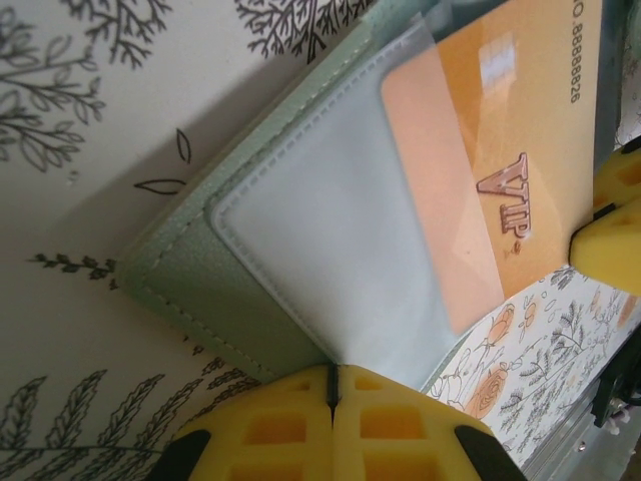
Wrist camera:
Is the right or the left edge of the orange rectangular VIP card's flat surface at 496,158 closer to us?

Left.

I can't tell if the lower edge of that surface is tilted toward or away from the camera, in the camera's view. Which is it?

Away.

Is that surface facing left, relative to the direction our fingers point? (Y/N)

N

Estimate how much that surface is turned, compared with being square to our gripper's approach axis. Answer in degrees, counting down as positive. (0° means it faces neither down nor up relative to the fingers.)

5

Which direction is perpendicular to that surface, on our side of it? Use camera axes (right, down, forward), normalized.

[0.38, 0.46, -0.80]

